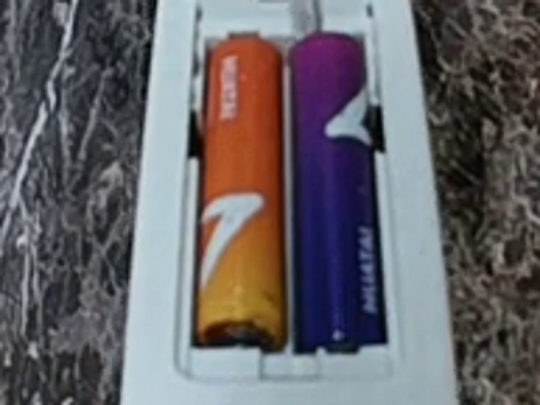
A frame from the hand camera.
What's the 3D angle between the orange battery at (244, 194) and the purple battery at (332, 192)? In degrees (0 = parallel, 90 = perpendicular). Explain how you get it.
Ends: upper (249, 38); lower (241, 349)
Axis, lower to upper (right, down, forward): x=0.01, y=-0.86, z=0.51
Other ends: upper (321, 34); lower (341, 350)
Other axis, lower to upper: x=-0.02, y=-0.86, z=0.51
Result: 2°

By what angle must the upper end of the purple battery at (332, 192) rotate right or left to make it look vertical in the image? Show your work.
Ends: upper (321, 34); lower (341, 350)
Result: turn it right by 4°

